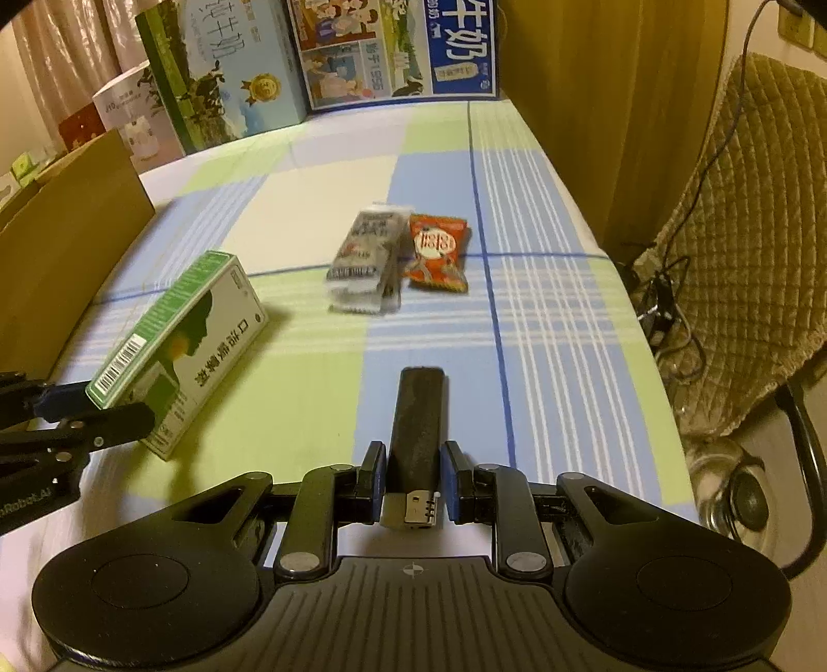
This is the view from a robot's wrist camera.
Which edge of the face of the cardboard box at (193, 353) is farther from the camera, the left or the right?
the right edge

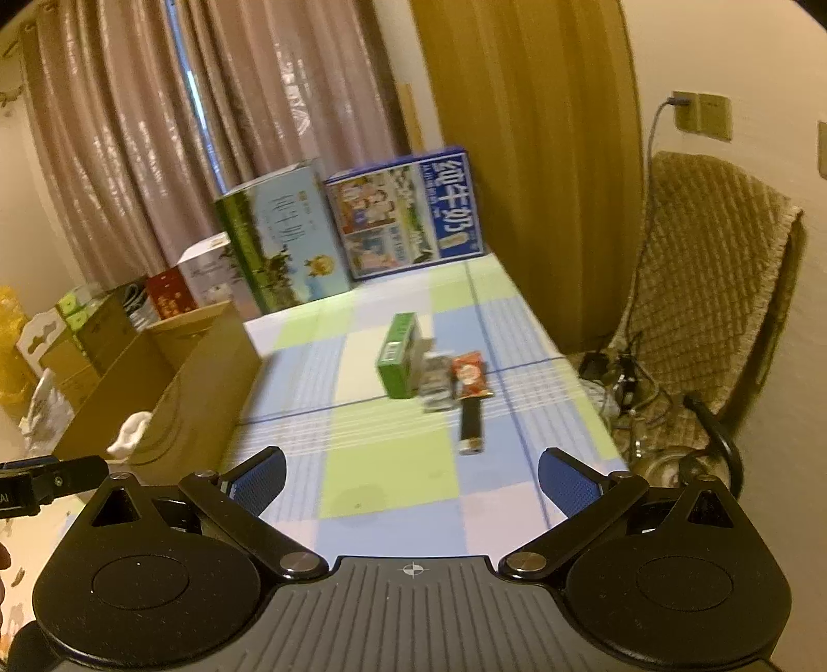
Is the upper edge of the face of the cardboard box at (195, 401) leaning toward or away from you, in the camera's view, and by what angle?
away from me by 10°

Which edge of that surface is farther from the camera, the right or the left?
the right edge

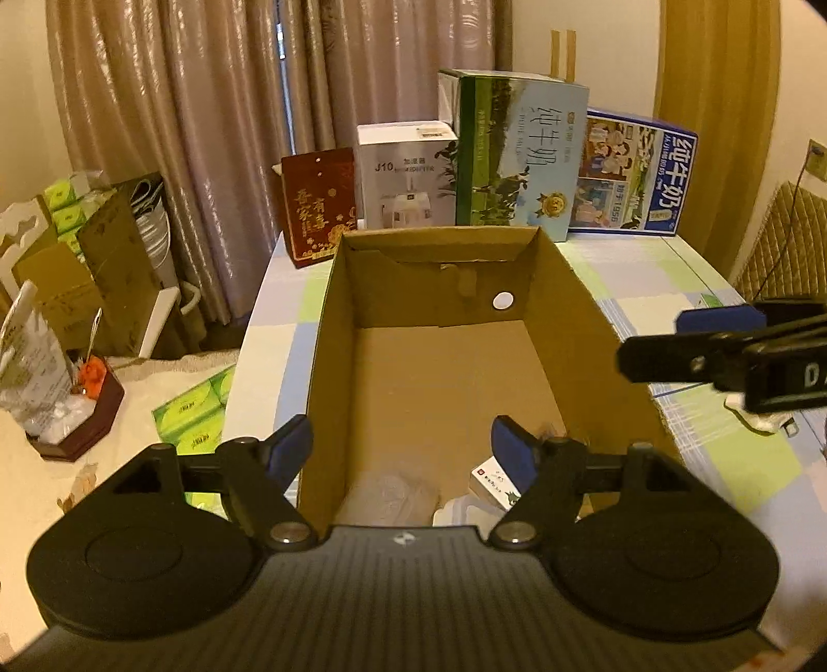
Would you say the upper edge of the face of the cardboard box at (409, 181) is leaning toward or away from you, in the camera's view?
toward me

